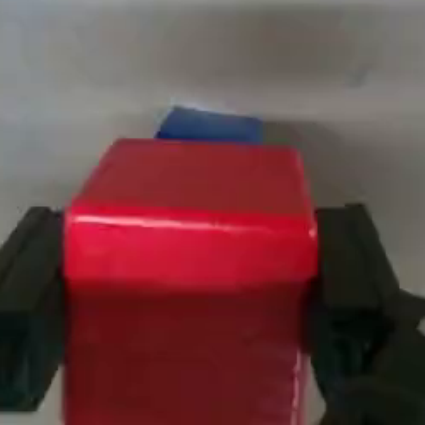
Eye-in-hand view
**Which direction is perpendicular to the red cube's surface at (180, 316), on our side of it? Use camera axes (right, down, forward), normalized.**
(-0.05, 0.37, -0.93)

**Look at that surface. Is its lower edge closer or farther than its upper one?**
Farther

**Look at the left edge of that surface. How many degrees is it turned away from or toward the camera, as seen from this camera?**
6° away from the camera

